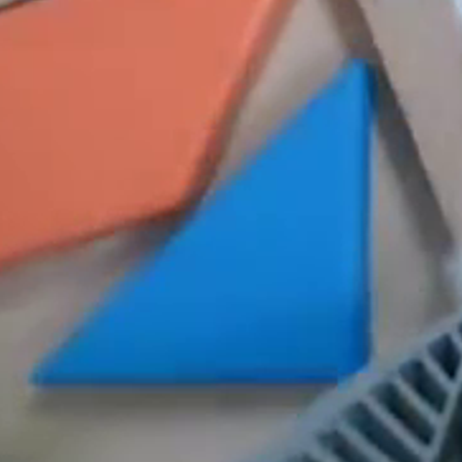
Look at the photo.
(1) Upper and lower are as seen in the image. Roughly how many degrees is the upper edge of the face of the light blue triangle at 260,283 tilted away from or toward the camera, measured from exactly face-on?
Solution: toward the camera by 4°
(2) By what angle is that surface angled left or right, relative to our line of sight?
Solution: left by 17°
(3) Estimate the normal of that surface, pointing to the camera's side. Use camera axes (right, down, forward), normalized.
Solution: (-0.31, 0.02, -0.95)
